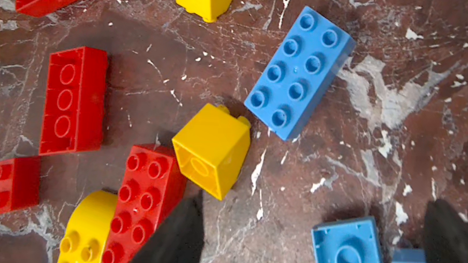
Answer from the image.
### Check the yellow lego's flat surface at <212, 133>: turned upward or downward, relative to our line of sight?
up

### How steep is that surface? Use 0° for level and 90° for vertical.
43°

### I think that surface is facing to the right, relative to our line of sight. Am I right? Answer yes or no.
no

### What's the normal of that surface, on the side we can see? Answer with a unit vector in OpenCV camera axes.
(-0.10, -0.59, -0.80)

